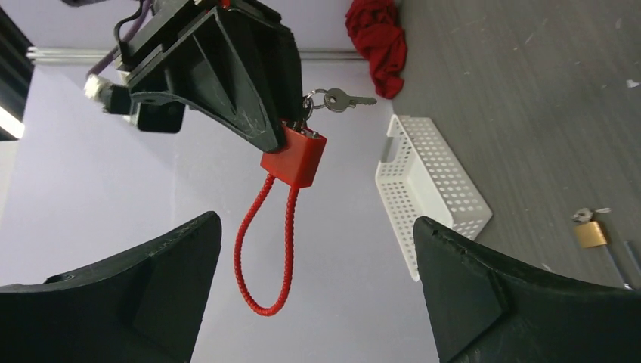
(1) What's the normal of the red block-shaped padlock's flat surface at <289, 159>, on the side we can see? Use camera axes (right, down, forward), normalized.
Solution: (-0.53, 0.10, -0.84)
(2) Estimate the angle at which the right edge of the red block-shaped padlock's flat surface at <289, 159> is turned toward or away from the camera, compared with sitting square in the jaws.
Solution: Toward by 32°
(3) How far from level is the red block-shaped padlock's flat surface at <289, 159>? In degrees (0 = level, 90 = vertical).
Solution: 48°
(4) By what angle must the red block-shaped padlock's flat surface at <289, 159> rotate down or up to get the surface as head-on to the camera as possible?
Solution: Turn it up by 3°
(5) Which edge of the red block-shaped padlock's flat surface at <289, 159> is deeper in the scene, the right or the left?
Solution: Left
